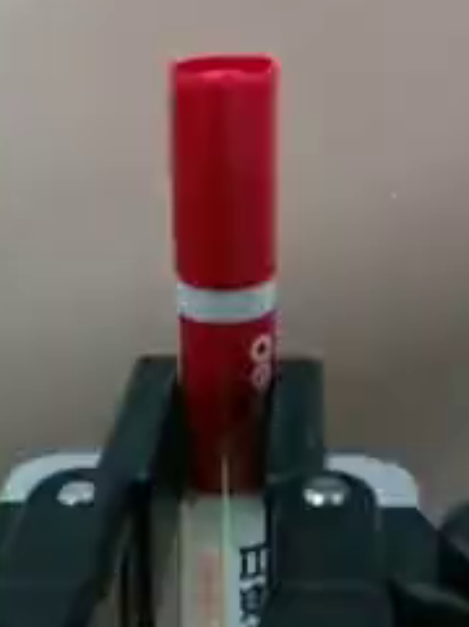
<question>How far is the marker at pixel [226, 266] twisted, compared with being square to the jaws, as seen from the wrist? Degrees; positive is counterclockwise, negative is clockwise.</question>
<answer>-1</answer>
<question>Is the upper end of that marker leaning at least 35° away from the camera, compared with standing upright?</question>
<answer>No</answer>
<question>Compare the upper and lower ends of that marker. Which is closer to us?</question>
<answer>The upper end</answer>
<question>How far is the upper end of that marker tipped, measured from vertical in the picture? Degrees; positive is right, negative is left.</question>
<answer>0</answer>
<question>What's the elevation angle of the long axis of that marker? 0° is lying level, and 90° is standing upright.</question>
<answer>64°</answer>
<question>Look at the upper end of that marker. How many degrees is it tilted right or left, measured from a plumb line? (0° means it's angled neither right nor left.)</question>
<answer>12° right</answer>
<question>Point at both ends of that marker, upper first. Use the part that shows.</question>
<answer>[225, 55] and [228, 490]</answer>
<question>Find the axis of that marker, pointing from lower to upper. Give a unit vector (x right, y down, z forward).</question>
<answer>(-0.01, -0.90, -0.44)</answer>
